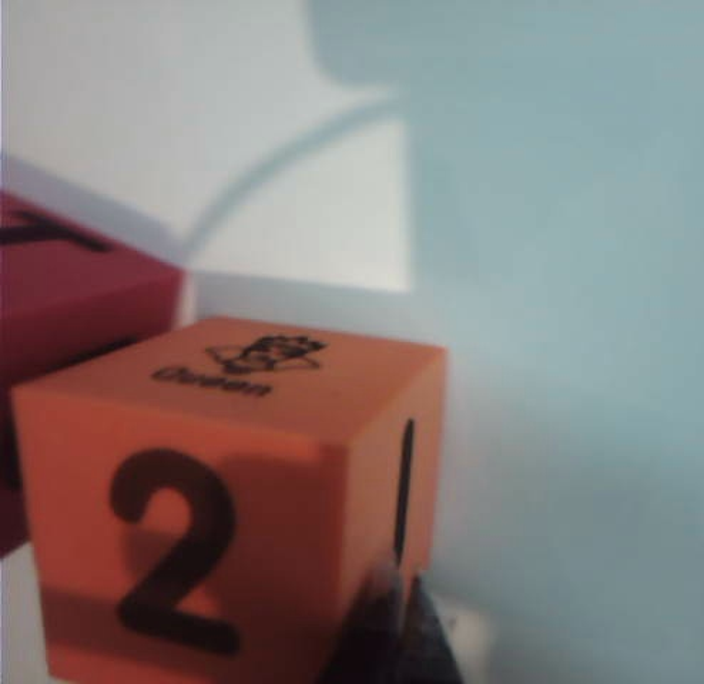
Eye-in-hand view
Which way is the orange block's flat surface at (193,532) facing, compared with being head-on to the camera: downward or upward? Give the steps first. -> Normal (right, down, forward): (-0.35, 0.22, -0.91)
Result: Down
